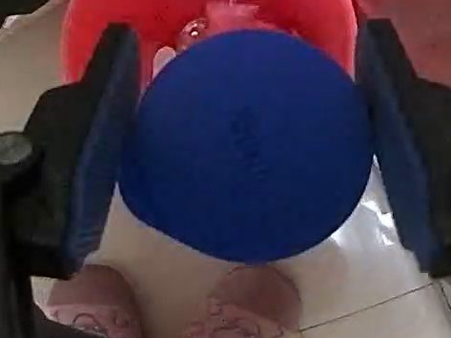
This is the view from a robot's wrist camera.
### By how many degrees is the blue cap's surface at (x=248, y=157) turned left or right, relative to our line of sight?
right by 2°

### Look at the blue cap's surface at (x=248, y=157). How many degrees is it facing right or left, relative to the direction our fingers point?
right by 3°

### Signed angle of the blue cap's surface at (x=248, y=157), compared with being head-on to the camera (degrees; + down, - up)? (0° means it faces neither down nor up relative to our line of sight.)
0

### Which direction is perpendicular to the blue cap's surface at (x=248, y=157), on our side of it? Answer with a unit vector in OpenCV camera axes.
[0.00, 0.01, -1.00]

